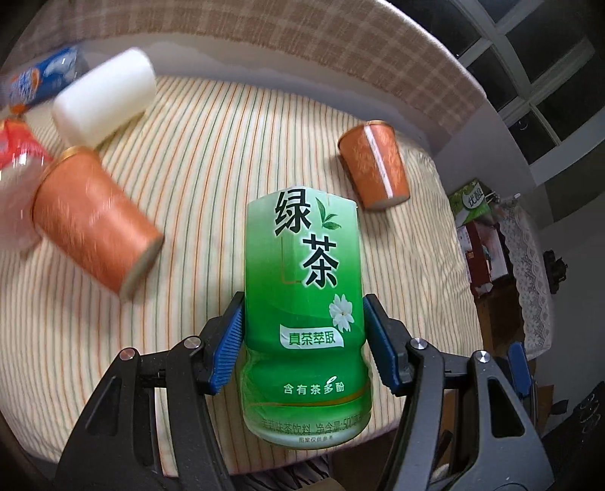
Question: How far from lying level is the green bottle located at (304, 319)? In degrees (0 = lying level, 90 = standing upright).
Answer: 2 deg.

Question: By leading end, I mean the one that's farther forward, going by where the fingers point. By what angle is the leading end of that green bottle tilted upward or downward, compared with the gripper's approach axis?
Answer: 53 deg up.

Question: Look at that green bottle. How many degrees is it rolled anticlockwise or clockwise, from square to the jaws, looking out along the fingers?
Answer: 2 deg anticlockwise.

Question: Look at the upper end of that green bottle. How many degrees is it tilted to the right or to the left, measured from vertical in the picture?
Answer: 2 deg left.

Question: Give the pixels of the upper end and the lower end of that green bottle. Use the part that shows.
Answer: (300, 186) and (309, 449)

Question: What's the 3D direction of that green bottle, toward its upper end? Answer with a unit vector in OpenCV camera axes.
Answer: (-0.03, -0.94, 0.34)

